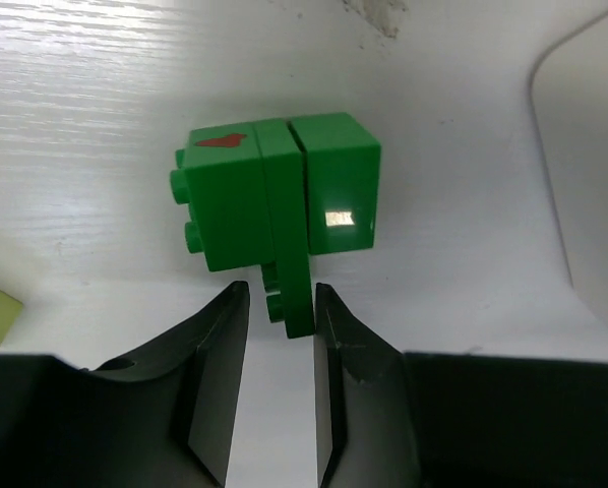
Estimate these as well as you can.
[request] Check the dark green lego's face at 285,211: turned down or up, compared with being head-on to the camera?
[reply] down
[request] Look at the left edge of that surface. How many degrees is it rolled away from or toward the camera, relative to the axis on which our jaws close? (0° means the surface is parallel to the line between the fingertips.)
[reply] toward by 9 degrees
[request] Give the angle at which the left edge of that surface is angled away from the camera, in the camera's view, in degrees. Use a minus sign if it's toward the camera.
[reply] -9
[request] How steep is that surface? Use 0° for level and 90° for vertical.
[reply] 2 degrees
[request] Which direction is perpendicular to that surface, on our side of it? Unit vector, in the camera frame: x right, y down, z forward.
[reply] [0.17, 0.55, -0.82]
